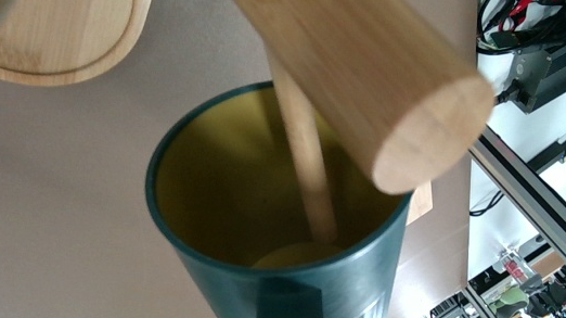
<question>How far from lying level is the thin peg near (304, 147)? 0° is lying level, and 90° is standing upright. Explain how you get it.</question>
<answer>Ends: lower (328, 242); upper (276, 41)
Axis, upper to lower (right, down, forward): [0.23, 0.75, 0.62]
Up: [0.44, 0.66, -0.61]
Result: 13°.</answer>
